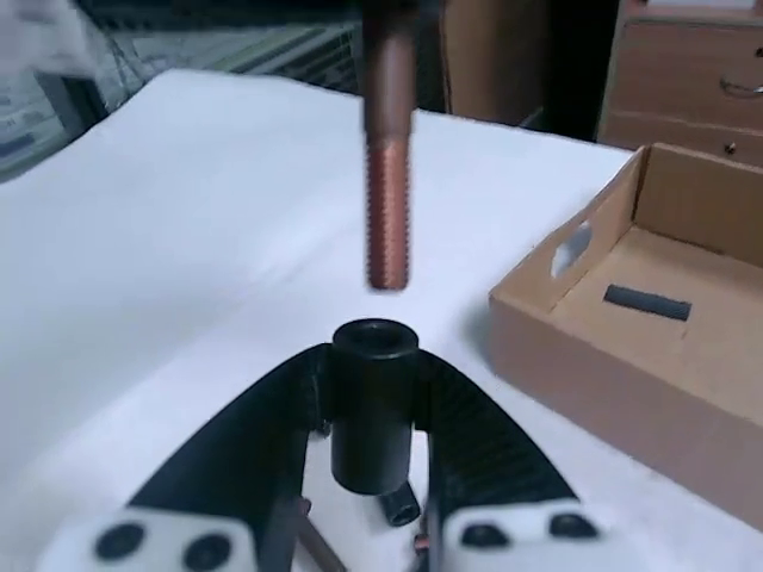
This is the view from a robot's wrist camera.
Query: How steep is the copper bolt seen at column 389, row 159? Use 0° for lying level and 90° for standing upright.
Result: 70°.
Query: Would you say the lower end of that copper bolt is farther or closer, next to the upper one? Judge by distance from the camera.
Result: Farther.
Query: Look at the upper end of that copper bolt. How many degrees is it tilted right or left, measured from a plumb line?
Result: Right by 7°.
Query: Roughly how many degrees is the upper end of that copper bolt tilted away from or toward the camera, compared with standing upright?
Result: Away by 19°.
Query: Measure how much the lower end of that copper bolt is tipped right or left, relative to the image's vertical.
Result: 0°.
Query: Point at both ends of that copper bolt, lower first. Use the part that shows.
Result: column 389, row 290 and column 389, row 12
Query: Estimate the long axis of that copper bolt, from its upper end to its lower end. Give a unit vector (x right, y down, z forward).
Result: (0.00, 0.93, 0.37)
